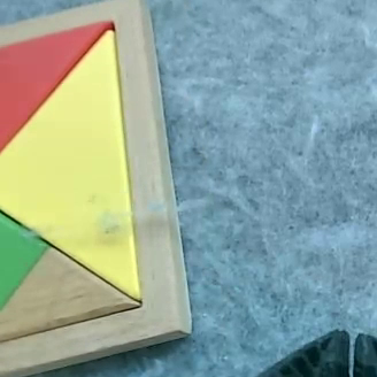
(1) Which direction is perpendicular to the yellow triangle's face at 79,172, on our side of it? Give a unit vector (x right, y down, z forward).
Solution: x=-0.36, y=-0.39, z=-0.85
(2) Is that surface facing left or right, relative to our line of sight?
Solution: Left
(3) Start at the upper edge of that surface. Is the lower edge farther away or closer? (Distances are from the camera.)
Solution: Closer
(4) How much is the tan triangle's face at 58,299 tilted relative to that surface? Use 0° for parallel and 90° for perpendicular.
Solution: 2 deg
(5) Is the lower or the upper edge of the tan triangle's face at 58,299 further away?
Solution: Upper
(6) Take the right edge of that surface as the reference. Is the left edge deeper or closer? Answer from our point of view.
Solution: Deeper
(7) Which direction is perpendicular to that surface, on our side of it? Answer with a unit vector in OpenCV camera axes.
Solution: x=-0.39, y=-0.37, z=-0.84
